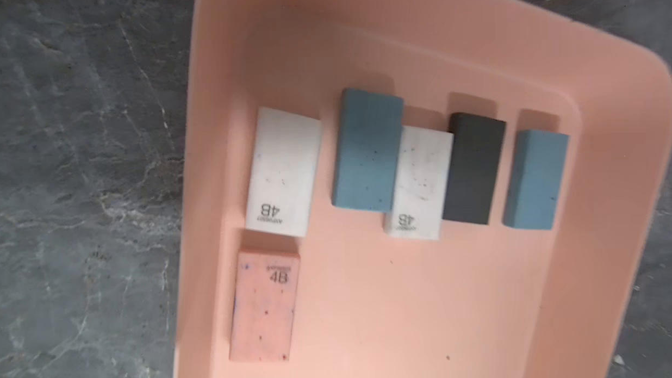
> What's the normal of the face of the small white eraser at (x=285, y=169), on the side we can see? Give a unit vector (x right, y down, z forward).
(0.22, 0.11, -0.97)
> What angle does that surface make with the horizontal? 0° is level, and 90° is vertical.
3 degrees.
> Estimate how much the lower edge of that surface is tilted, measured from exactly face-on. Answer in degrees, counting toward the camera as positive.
-4
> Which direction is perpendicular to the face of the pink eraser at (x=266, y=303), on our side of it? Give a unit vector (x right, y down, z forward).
(0.20, 0.04, -0.98)
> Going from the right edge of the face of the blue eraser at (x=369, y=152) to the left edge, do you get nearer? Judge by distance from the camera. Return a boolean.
True
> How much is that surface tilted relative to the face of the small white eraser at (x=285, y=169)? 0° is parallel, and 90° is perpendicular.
2 degrees.
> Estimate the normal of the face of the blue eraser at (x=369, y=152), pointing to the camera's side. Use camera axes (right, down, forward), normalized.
(0.18, 0.10, -0.98)
